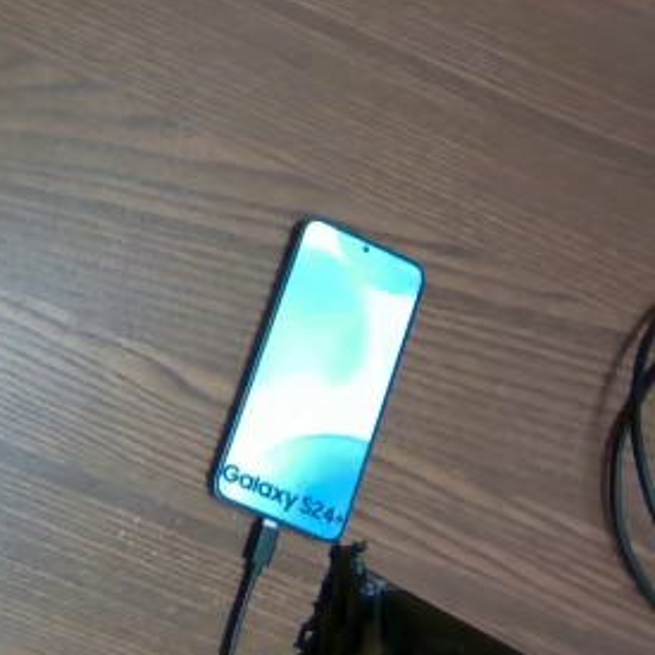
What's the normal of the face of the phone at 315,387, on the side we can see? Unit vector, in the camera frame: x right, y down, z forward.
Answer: x=0.58, y=-0.09, z=-0.81
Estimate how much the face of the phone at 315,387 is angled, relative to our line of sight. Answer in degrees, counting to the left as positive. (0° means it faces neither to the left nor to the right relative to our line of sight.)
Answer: -35
